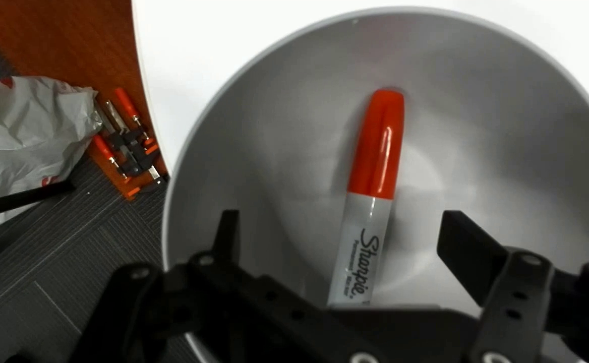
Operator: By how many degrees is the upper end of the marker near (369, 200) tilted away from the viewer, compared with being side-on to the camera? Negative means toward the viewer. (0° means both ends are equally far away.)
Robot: -4
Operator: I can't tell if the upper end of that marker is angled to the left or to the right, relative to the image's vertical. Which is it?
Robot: Right
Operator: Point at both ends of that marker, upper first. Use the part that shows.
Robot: (391, 90) and (347, 311)
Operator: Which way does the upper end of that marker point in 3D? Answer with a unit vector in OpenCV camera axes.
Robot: (0.18, -0.98, -0.04)
